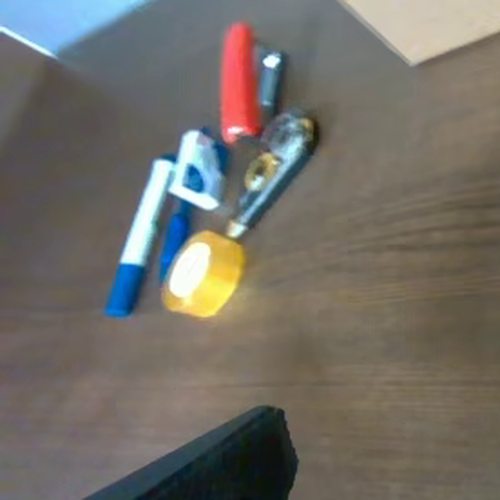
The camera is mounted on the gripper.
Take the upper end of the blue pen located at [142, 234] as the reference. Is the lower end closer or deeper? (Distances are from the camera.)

Closer.

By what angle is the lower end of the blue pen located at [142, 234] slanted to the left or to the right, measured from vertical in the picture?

To the left by 17 deg.

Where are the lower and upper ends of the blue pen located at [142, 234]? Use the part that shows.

[116, 317] and [166, 155]

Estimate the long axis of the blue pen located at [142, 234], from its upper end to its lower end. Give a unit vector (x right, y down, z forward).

[-0.18, 0.93, -0.32]

